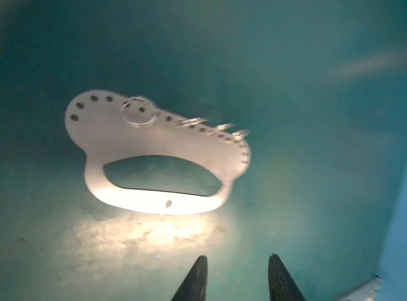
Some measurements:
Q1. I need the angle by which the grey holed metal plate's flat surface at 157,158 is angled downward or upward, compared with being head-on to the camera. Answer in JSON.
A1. {"direction": "down", "degrees": 10}

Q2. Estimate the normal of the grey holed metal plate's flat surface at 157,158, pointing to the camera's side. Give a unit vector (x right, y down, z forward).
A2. [0.34, 0.14, -0.93]

